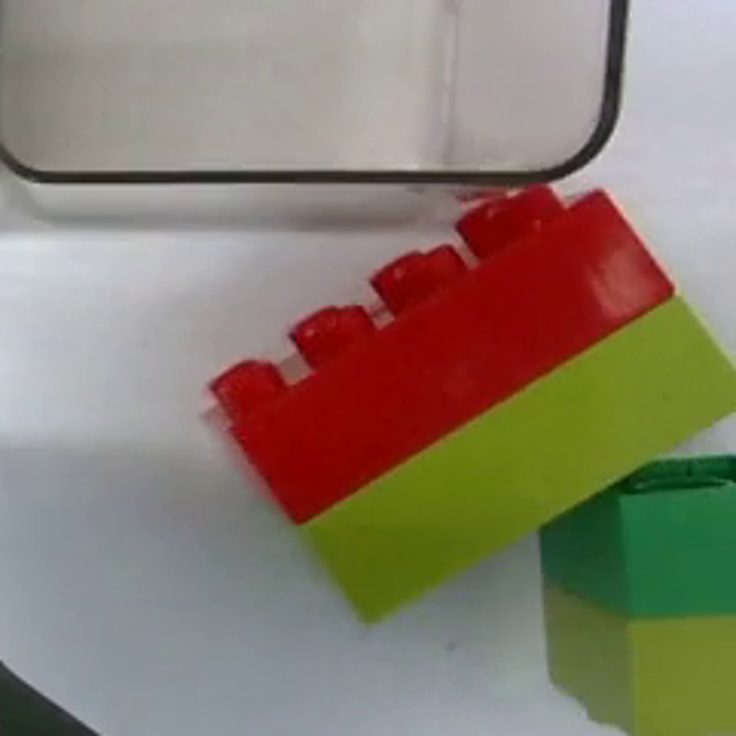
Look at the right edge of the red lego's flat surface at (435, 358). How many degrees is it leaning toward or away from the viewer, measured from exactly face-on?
Away from the viewer by 16°
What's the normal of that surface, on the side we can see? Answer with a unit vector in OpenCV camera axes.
x=0.23, y=0.00, z=-0.97
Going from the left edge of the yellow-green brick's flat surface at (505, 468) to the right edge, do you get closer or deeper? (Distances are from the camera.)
Deeper
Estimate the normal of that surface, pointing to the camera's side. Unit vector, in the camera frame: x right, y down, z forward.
x=0.25, y=0.03, z=-0.97
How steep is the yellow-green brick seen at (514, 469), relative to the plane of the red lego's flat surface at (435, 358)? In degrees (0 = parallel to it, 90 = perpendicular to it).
0°
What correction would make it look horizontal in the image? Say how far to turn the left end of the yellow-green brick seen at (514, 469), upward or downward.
Turn it upward by 32°
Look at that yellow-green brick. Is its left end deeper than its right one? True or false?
False
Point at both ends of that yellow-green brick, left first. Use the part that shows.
(335, 583) and (720, 339)
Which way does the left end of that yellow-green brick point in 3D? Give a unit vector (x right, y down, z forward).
x=-0.79, y=0.58, z=-0.19
